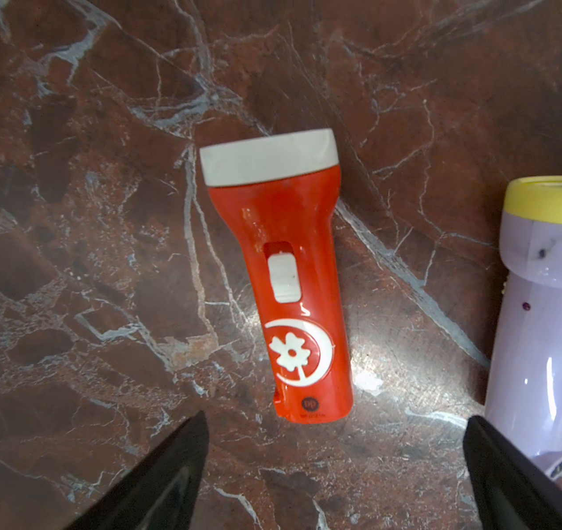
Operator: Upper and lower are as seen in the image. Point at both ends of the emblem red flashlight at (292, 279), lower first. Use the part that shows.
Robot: (318, 425) and (267, 136)
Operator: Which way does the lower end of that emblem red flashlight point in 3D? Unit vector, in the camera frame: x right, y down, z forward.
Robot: (0.18, 0.89, 0.42)
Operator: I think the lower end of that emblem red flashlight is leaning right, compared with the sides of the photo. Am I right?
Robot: yes
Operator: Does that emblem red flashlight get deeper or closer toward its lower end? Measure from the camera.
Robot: deeper
